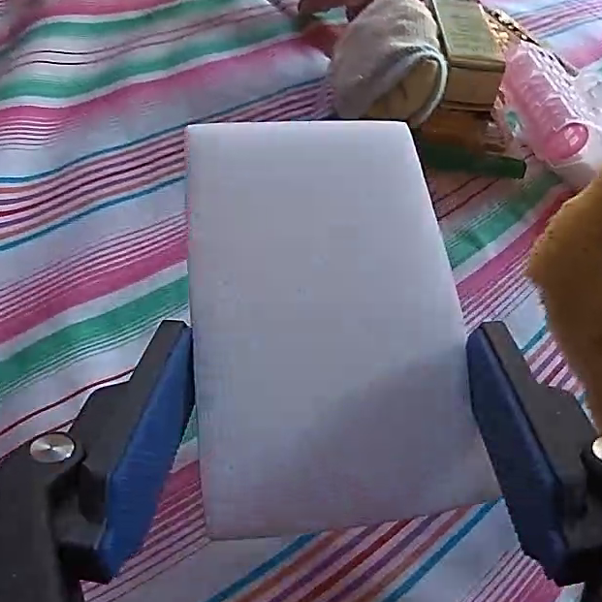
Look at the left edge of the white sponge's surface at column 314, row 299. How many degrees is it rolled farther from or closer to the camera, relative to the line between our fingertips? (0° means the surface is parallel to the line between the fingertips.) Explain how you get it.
Normal (right, down, forward): (0.09, -0.40, -0.91)
Line between the fingertips: (1.00, 0.01, -0.04)
Result: closer to the camera by 7 degrees
